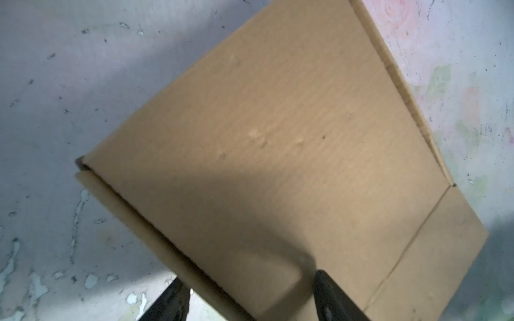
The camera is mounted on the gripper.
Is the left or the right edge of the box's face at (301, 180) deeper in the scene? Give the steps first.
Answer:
Normal (right, down, forward): (0.32, -0.07, -0.94)
Result: the right edge
